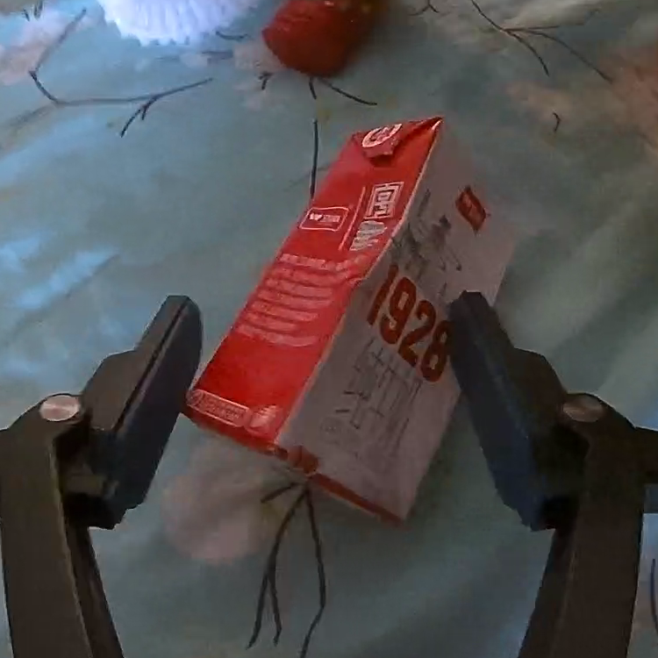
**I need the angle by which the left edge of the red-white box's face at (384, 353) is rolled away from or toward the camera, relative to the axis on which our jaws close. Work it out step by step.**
Normal (right, down, forward): x=0.65, y=0.07, z=-0.76
Line between the fingertips: x=1.00, y=0.00, z=0.03
Result: Toward by 39 degrees.

